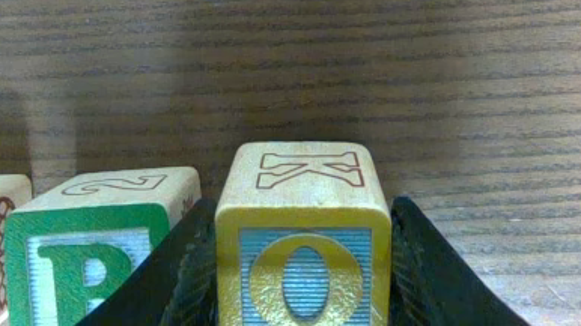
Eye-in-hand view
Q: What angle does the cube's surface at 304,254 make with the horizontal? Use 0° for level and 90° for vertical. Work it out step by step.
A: Normal (right, down, forward): x=-0.01, y=0.22, z=-0.98
Up: x=0.00, y=0.22, z=-0.98
Result: 1 degree
